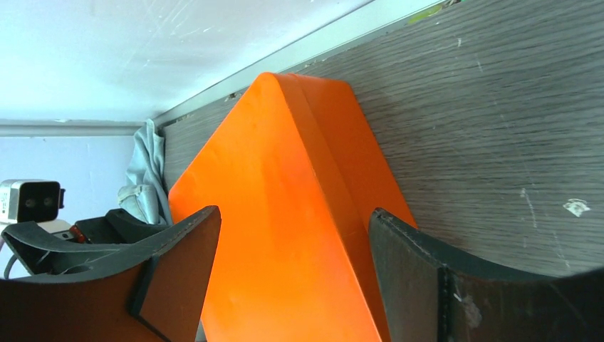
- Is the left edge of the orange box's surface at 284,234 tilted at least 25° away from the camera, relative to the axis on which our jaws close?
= Yes
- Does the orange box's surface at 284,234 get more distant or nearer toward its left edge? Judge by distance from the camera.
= More distant
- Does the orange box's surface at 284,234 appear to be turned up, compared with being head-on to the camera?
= No
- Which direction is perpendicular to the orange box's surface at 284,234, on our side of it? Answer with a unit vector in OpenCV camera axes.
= (-0.71, 0.10, -0.70)
